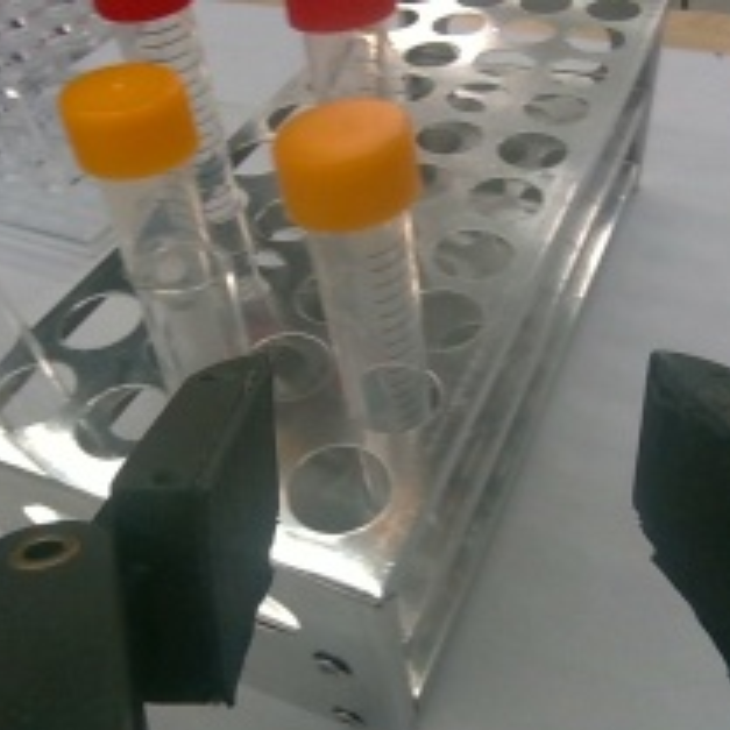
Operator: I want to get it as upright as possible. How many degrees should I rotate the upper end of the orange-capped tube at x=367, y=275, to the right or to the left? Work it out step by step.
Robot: Ends: upper x=335, y=102; lower x=396, y=436
Axis, lower to upper (right, down, forward): x=-0.14, y=-0.69, z=-0.71
Up: x=-0.10, y=-0.70, z=-0.71
Result: turn it 2° right
